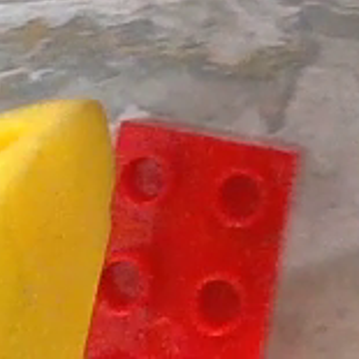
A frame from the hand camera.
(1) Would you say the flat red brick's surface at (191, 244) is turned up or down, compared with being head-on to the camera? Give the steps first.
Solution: Normal (right, down, forward): (-0.24, 0.08, -0.97)
Result: down
